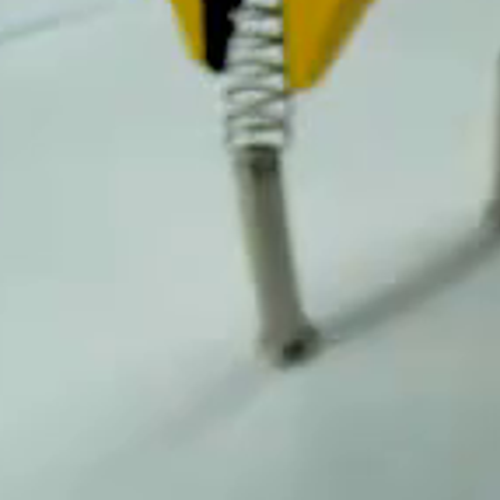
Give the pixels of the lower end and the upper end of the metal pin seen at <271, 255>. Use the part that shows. <292, 363> and <255, 147>
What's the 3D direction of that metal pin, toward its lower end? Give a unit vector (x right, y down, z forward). x=0.15, y=0.79, z=0.59
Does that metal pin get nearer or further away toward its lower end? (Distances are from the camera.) Further away
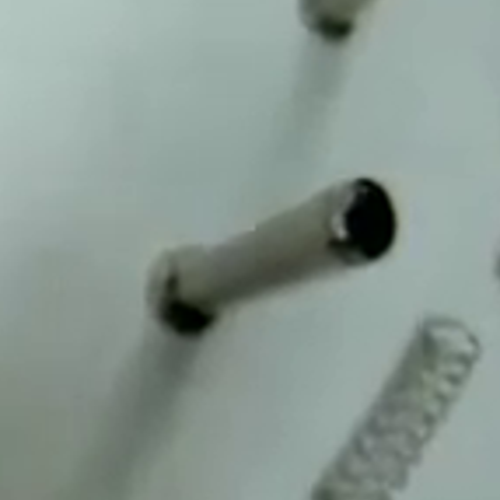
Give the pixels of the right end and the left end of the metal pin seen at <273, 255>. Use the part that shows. <393, 205> and <149, 301>
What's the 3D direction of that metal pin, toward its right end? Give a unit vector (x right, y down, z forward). x=0.51, y=-0.20, z=-0.84
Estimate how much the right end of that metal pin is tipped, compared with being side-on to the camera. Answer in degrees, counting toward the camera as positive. 58
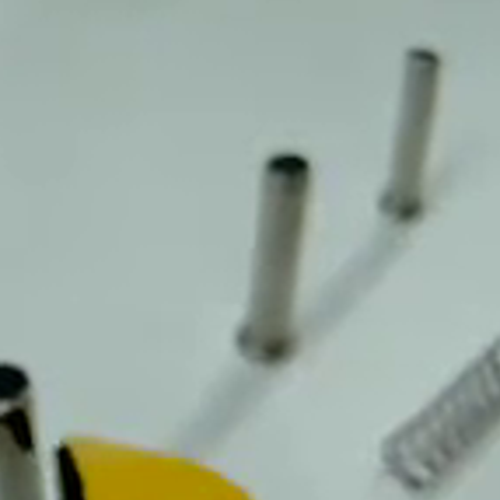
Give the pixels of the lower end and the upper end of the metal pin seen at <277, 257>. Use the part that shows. <263, 359> and <287, 154>
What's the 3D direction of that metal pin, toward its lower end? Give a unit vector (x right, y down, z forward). x=-0.06, y=0.79, z=0.61
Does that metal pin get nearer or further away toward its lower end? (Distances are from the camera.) Further away
